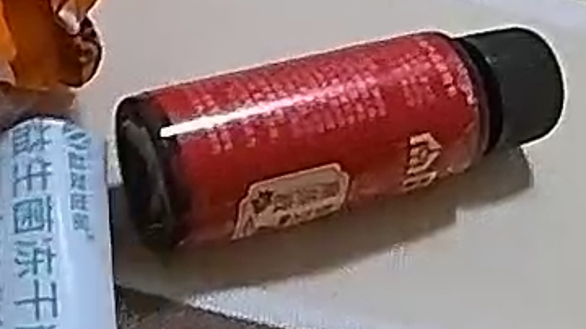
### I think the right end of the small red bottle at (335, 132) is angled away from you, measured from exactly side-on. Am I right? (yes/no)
yes

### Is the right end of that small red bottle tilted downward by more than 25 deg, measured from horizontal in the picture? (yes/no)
no

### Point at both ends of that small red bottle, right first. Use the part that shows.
(560, 67) and (107, 196)

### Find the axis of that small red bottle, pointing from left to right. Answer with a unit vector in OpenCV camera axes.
x=0.88, y=-0.25, z=0.40

